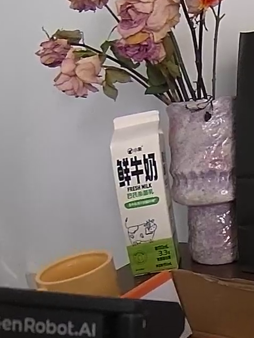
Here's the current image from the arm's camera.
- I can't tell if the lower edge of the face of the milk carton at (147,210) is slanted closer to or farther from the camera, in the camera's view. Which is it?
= Farther.
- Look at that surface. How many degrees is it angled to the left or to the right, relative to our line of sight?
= 8° left.
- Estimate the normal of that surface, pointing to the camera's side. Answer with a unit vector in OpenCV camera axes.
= [-0.19, 0.08, -0.98]
